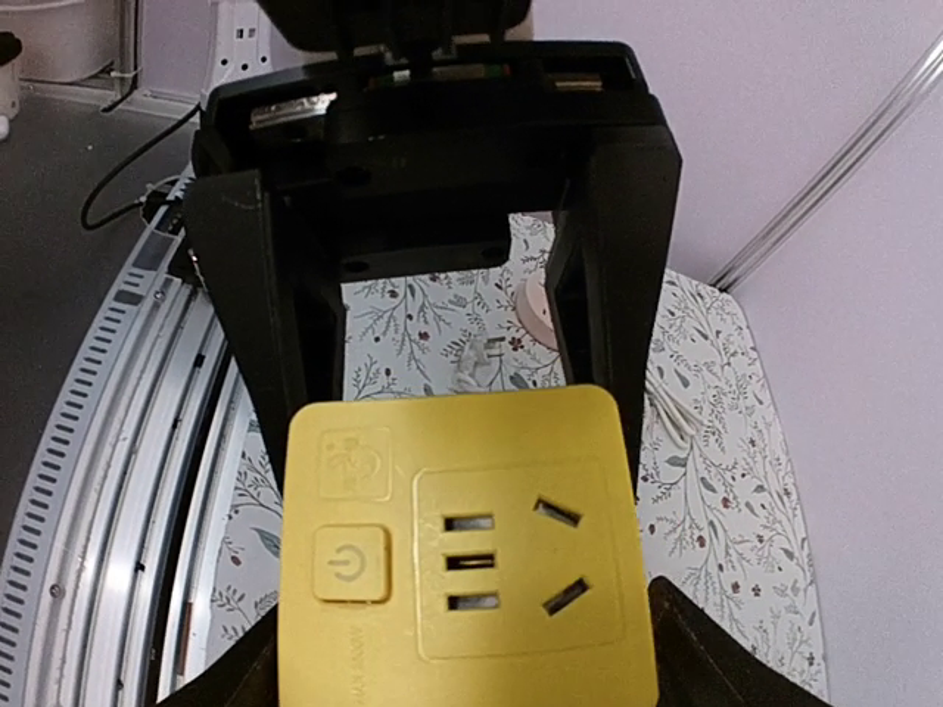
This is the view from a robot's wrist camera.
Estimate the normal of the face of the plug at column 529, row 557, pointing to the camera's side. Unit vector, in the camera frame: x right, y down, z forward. x=-0.03, y=-0.52, z=-0.85
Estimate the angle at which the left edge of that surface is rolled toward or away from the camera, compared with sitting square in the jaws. 0°
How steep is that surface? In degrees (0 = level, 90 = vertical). 23°
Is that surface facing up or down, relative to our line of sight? up
